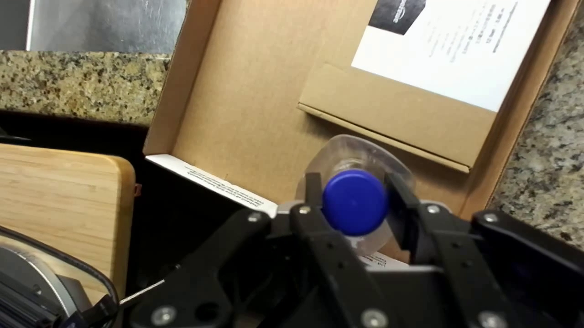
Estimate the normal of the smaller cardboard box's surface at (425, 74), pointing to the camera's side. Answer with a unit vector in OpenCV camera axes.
x=-0.34, y=-0.03, z=-0.94
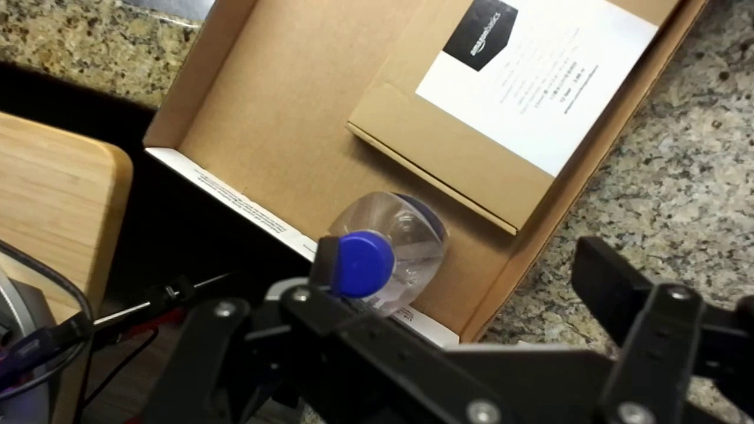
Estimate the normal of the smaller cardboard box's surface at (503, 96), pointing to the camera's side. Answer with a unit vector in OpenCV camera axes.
x=-0.19, y=0.00, z=-0.98
